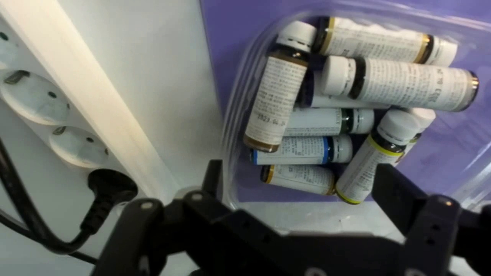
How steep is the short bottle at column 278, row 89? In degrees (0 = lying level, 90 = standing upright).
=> 28°
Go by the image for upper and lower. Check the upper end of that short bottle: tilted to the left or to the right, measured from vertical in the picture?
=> right
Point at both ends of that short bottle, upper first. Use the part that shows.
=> column 301, row 21 and column 258, row 150
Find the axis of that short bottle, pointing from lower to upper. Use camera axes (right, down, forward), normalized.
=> (0.30, -0.93, -0.21)
